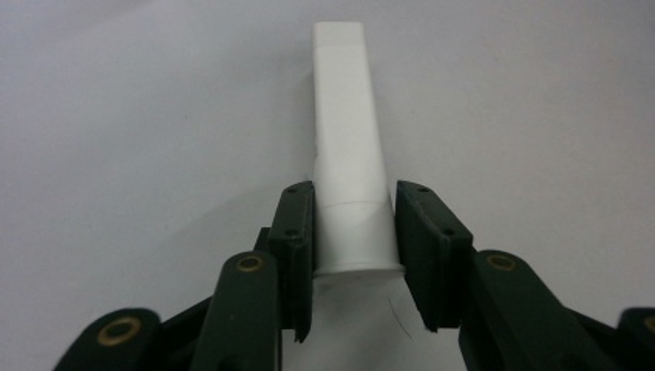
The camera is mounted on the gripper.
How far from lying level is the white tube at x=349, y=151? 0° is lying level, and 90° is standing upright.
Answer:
6°
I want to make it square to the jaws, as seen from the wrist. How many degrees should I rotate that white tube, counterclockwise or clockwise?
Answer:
turn it clockwise by 5°
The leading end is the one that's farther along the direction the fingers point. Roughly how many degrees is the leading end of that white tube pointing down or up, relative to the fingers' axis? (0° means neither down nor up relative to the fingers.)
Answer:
up by 47°
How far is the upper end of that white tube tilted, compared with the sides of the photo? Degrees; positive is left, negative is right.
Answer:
5
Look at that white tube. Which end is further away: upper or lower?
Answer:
upper
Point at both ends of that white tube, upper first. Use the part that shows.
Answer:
x=336, y=20 and x=360, y=273
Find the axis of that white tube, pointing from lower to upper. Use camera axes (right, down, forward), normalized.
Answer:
[-0.05, -0.91, 0.42]
